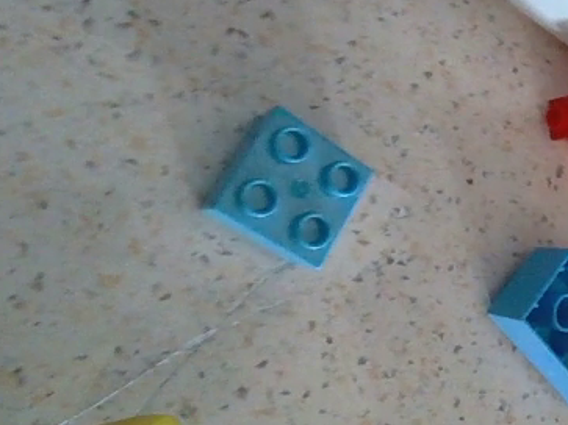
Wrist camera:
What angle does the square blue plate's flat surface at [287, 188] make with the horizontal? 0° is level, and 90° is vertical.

1 degree

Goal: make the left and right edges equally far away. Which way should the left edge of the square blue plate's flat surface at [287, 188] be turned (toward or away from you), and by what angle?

Turn it away from me by 17 degrees

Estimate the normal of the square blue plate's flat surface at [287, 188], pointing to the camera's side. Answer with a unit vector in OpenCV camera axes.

[0.29, -0.01, -0.96]

